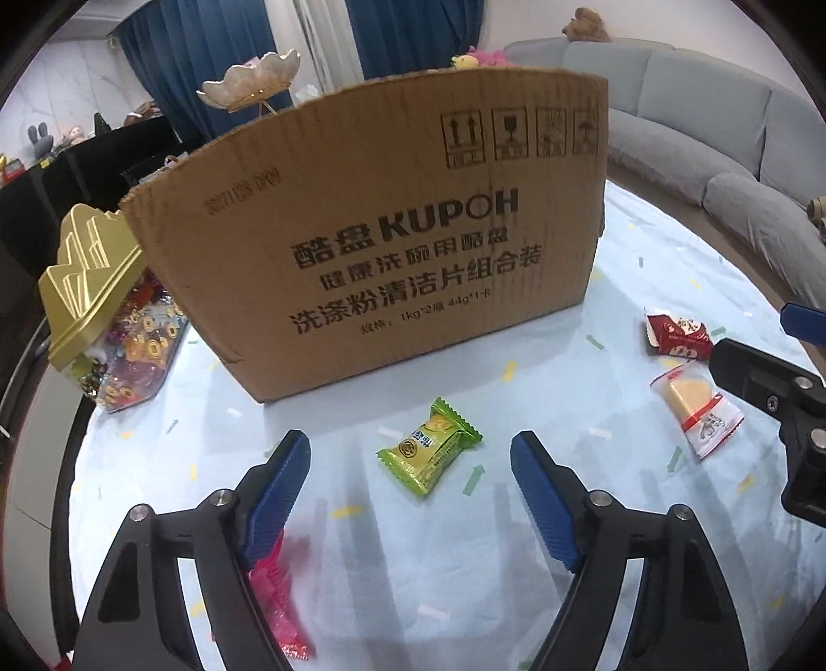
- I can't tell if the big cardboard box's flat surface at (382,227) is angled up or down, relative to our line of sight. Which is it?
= down
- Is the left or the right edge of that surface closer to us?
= left
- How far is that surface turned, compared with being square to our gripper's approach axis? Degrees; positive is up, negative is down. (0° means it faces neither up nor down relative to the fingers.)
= -32
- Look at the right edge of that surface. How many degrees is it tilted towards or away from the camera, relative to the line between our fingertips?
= away by 14°
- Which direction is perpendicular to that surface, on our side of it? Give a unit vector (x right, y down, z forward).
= (0.25, 0.68, -0.69)
